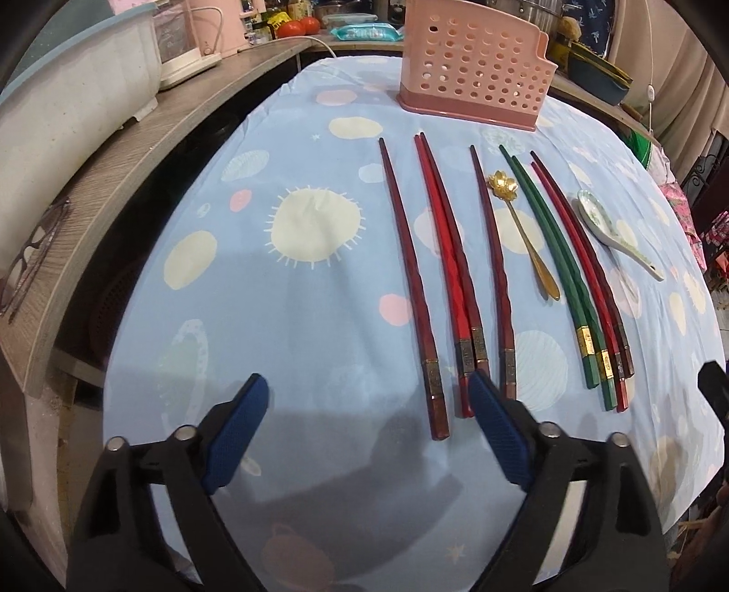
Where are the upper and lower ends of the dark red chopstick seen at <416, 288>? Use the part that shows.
<380, 138> and <441, 440>
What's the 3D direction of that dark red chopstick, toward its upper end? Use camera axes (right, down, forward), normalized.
(-0.09, -0.88, 0.47)
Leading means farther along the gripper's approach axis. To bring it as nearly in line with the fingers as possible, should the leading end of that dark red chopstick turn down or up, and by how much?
Turn it down by 46 degrees.
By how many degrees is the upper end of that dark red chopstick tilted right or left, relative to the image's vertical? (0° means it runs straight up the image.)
Left by 11 degrees.
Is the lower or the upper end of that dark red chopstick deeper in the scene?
The upper end.
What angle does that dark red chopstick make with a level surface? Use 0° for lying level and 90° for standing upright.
0 degrees.
